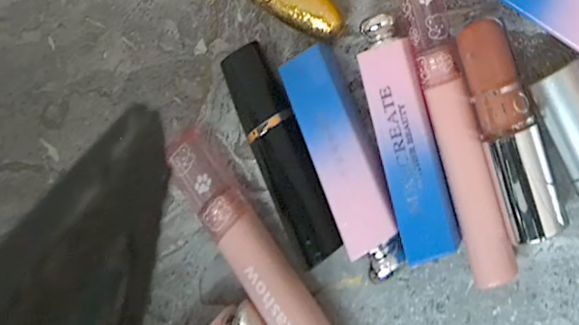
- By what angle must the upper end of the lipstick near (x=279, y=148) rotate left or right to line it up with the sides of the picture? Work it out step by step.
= Ends: upper (x=238, y=48); lower (x=324, y=258)
Result: turn it right by 22 deg
